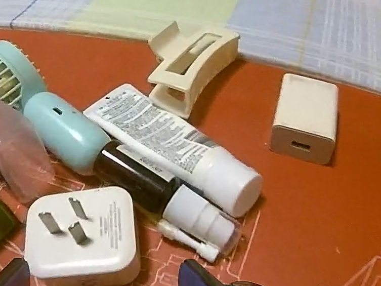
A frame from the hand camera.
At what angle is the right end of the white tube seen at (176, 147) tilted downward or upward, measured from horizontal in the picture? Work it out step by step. Ends: right (253, 204); left (96, 91)
Result: 36° down.
